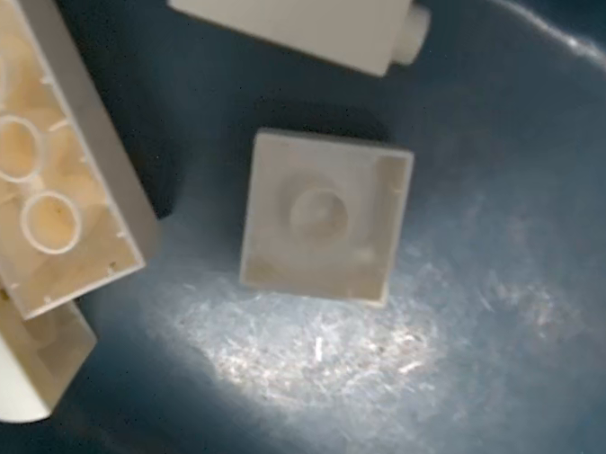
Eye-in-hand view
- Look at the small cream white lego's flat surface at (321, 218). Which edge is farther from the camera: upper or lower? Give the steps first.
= Normal (right, down, forward): (0.09, 0.21, -0.97)
Result: the lower edge
